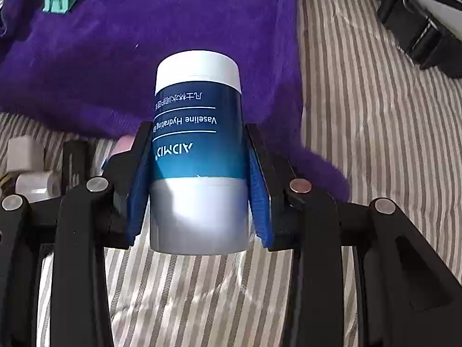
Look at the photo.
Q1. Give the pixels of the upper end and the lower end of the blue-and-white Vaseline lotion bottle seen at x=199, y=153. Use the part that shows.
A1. x=196, y=50 and x=201, y=255

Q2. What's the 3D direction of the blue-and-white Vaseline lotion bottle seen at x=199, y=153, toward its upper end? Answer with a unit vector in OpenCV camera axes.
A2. [-0.05, -0.99, 0.09]

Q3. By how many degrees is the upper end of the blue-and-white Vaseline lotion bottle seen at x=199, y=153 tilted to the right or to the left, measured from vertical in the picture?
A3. to the left by 1°

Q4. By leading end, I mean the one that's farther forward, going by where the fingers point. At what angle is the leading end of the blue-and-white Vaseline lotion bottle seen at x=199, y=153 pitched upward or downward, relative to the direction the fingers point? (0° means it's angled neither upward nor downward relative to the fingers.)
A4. upward by 47°

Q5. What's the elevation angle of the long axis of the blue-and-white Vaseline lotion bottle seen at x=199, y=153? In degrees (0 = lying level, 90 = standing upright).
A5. 9°

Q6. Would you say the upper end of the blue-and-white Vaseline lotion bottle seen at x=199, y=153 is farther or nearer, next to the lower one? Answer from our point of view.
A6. farther

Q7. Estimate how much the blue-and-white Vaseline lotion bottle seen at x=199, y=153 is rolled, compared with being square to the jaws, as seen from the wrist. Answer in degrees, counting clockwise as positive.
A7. -2

